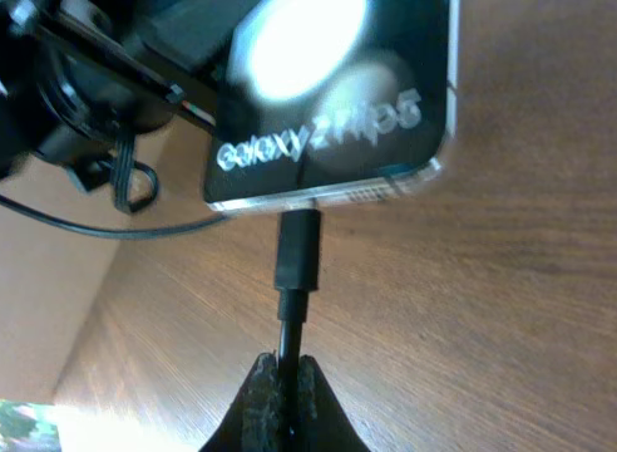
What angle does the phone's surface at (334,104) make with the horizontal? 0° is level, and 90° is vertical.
14 degrees
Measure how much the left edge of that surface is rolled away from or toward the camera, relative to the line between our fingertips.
38 degrees away
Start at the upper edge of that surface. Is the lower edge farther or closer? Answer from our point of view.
closer
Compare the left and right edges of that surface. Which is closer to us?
right
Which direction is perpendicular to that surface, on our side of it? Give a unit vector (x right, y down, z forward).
x=-0.59, y=-0.24, z=-0.77
